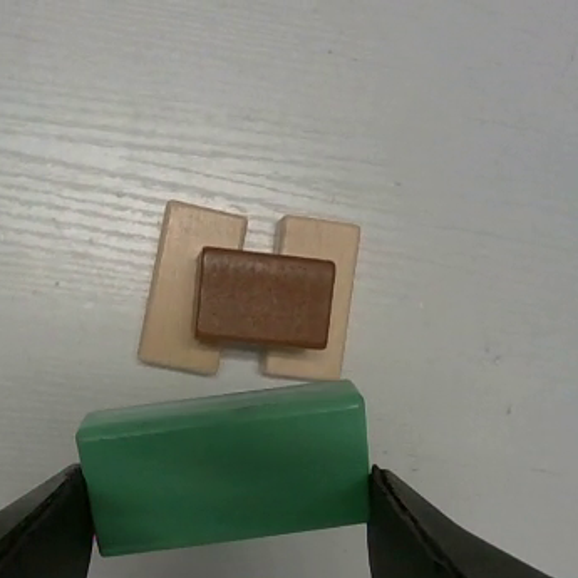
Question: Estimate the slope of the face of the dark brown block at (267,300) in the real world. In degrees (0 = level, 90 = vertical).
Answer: 16 degrees

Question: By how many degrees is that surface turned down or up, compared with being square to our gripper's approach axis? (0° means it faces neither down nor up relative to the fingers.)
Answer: up by 28 degrees

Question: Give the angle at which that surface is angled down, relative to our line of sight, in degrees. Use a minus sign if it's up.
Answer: 13

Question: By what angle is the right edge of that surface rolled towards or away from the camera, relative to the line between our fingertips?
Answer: away by 3 degrees

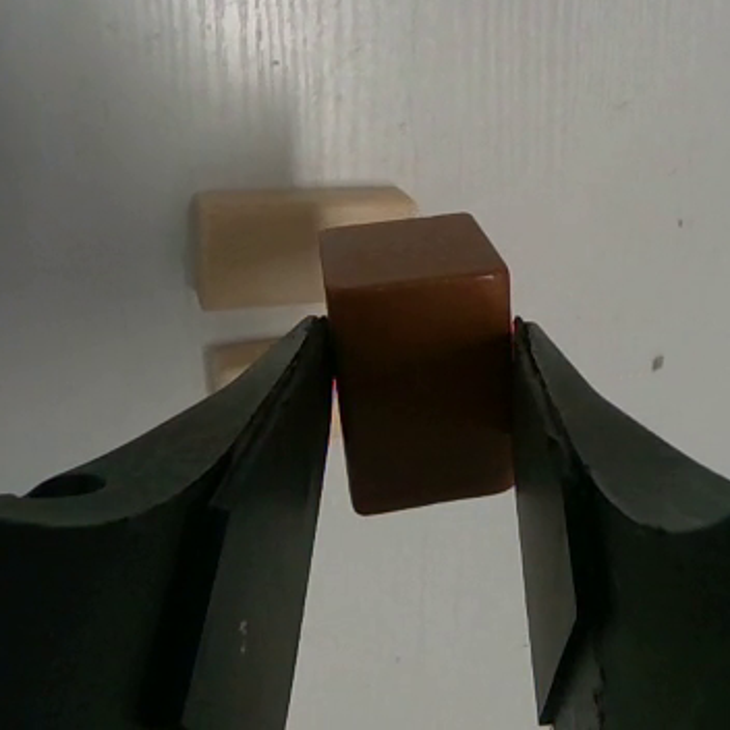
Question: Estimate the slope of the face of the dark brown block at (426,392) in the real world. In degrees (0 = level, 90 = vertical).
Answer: 13 degrees

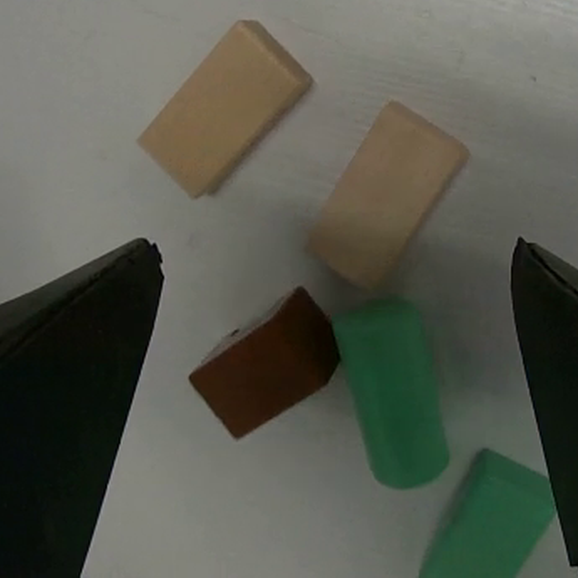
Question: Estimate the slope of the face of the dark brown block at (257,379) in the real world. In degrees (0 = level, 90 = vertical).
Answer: 1 degree

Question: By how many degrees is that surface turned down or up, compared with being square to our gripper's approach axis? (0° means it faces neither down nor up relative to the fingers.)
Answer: up by 37 degrees

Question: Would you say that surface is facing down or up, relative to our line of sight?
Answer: down

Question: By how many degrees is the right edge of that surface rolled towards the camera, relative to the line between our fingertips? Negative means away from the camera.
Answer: 13

